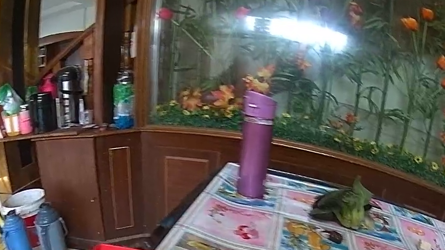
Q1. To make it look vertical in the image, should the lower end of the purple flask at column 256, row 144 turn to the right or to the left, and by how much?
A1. turn it 8 degrees right

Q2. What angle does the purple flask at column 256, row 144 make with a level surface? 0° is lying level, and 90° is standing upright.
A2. 87 degrees

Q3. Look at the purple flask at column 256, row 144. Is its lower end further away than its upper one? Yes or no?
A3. yes

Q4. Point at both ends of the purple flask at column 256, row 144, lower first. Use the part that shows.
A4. column 248, row 197 and column 262, row 92

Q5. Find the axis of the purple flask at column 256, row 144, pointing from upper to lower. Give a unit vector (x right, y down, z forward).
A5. (-0.09, 0.98, 0.16)

